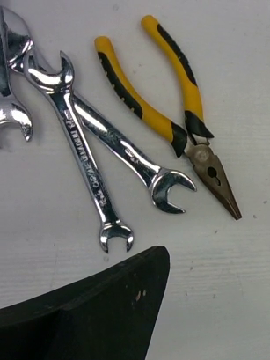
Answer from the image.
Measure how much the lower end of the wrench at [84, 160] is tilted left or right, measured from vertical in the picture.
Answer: 22 deg right
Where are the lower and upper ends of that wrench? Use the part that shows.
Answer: [121, 253] and [40, 51]
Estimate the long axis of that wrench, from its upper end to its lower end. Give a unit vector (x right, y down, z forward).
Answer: (0.31, 0.95, 0.01)
